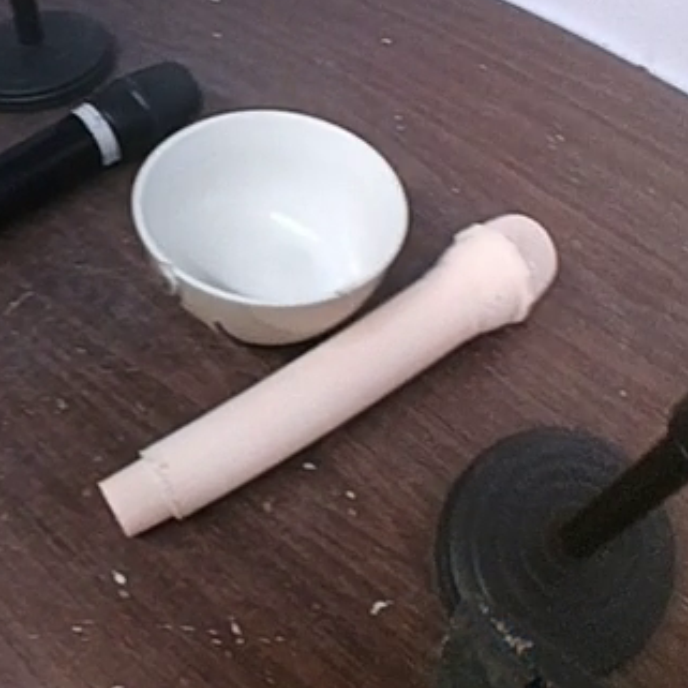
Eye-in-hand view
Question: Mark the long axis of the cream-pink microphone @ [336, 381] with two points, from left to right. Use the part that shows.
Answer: [114, 514] and [548, 234]

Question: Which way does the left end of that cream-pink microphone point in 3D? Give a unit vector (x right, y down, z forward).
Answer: (-0.79, 0.49, -0.37)

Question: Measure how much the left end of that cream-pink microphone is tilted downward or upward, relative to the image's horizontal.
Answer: 33° down

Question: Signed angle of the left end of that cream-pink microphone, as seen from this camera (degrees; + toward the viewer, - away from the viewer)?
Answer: 23

